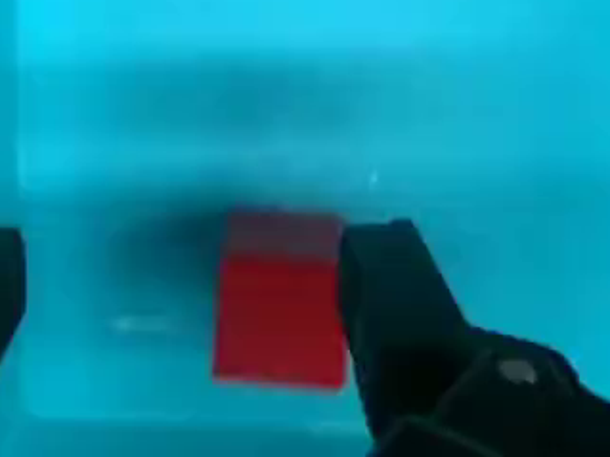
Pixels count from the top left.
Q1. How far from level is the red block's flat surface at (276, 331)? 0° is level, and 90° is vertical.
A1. 3°

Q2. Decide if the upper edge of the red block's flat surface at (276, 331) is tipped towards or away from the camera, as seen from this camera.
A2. Towards the camera

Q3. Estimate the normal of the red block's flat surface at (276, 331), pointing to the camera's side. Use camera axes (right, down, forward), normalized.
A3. x=0.02, y=0.34, z=-0.94

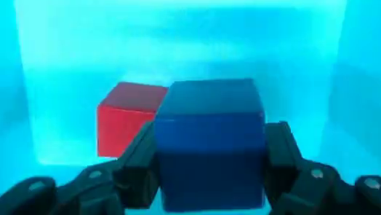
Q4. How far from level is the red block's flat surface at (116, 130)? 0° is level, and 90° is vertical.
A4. 5°

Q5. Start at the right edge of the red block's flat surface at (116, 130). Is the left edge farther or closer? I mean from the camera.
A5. Farther

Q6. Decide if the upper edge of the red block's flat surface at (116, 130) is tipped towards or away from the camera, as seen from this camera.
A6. Towards the camera

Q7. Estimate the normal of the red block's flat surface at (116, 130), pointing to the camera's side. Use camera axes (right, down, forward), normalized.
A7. x=-0.18, y=0.45, z=-0.88

